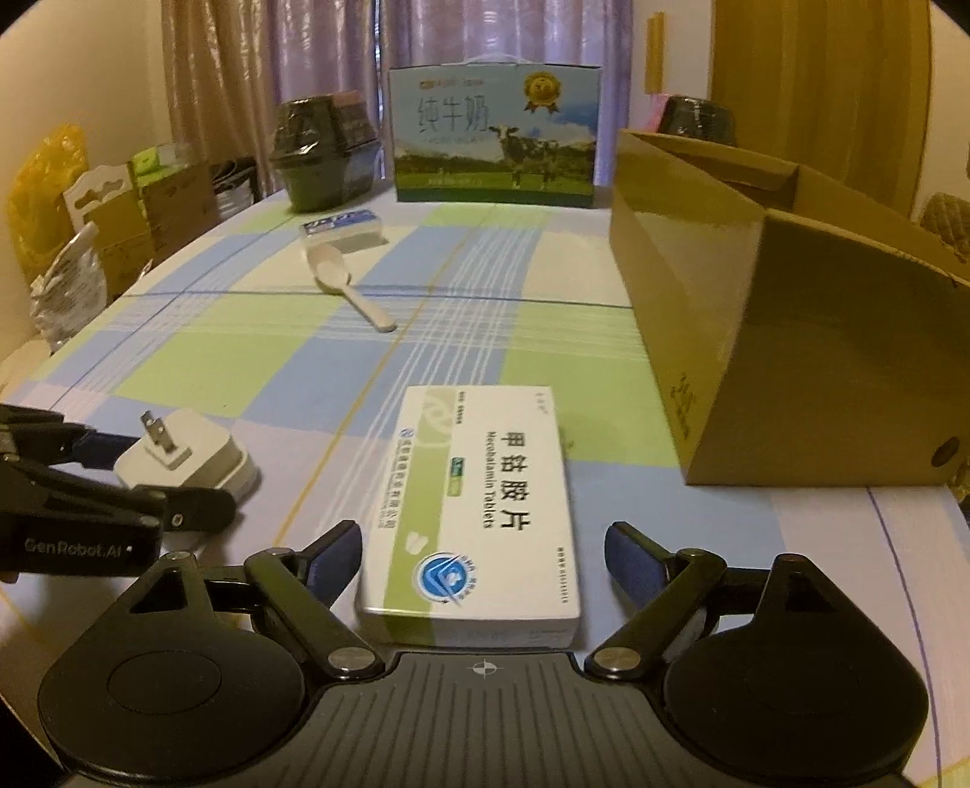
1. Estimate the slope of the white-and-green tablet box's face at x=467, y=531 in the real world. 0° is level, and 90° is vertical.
1 degree
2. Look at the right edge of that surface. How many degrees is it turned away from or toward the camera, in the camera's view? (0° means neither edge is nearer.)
toward the camera by 4 degrees
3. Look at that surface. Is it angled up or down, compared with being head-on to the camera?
up
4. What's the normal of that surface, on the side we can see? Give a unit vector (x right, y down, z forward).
(-0.02, -0.80, -0.60)
